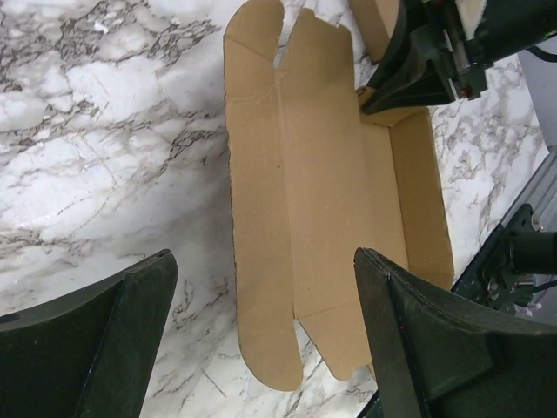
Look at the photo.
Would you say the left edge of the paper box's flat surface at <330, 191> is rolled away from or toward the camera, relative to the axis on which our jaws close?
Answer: Toward.
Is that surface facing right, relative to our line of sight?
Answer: Yep.
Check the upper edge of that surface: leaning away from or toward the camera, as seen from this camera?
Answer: Away.
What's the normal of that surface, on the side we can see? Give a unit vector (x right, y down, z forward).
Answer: x=0.70, y=-0.09, z=-0.71
